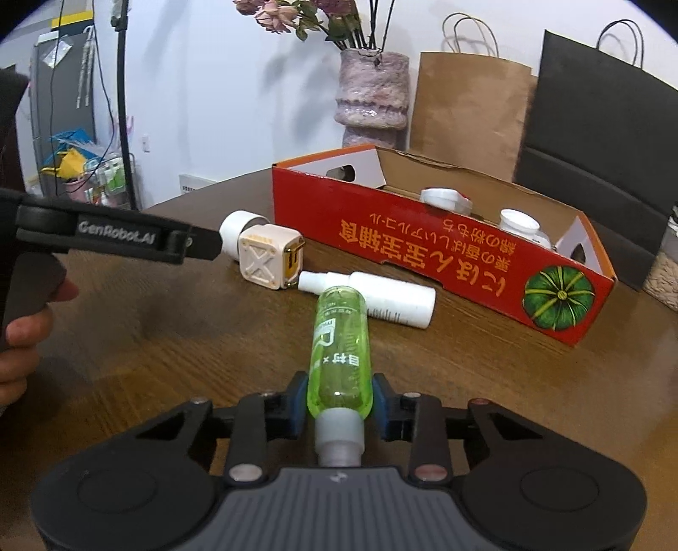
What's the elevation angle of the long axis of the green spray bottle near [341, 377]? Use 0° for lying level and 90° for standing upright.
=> 5 degrees.
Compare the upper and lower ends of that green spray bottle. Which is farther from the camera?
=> Upper.
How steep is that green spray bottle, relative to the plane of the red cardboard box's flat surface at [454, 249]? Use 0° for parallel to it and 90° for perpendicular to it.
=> 59 degrees.
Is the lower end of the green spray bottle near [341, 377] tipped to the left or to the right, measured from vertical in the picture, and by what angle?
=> 3 degrees left.
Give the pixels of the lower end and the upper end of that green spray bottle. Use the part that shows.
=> [336, 466] and [346, 286]
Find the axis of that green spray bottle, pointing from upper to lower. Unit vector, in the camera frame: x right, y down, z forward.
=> (-0.05, 0.46, -0.89)
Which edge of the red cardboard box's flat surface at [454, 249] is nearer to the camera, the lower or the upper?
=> Upper.
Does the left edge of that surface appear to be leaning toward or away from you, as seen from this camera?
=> Away.
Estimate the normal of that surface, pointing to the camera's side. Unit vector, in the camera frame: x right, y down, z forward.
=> (-0.54, 0.48, -0.69)
